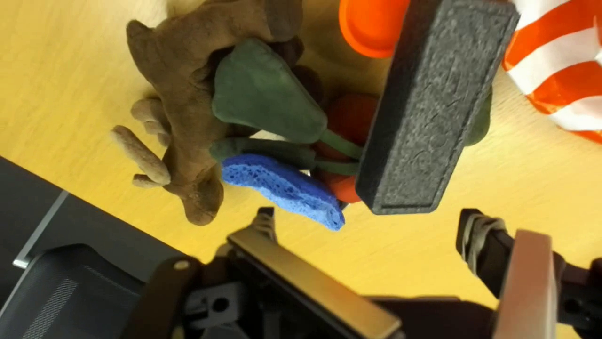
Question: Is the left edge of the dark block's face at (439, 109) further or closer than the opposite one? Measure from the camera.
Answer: closer

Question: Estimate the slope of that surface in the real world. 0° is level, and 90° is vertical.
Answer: 19 deg

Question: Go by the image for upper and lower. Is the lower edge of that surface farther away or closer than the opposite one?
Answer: farther away

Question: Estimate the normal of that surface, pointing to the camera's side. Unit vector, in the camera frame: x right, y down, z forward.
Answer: [0.20, 0.54, -0.82]

